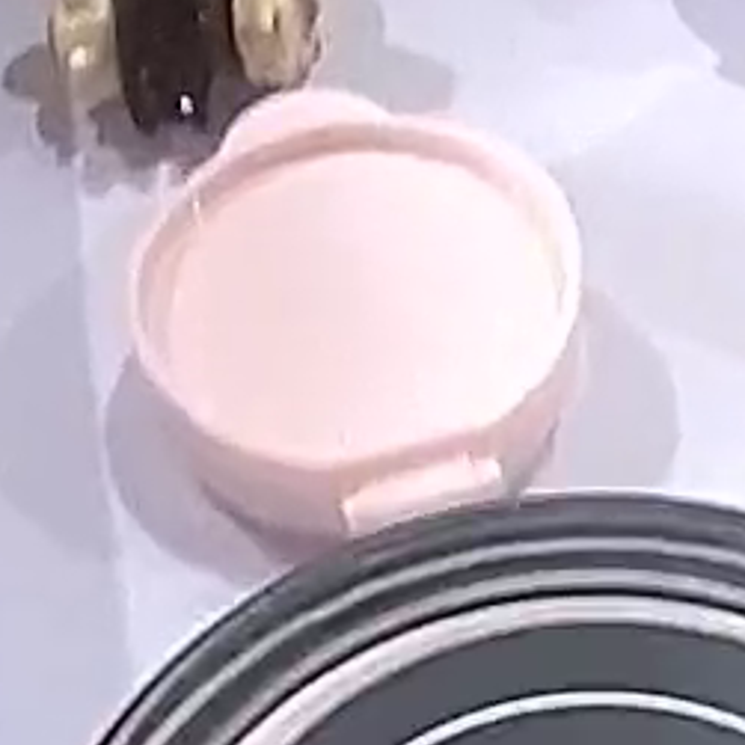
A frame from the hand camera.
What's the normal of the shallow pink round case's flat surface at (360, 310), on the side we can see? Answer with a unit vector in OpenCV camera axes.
(-0.09, -0.62, -0.78)
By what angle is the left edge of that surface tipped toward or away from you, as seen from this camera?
Away from me by 7 degrees
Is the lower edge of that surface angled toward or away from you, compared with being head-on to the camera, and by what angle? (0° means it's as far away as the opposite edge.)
Toward me by 41 degrees
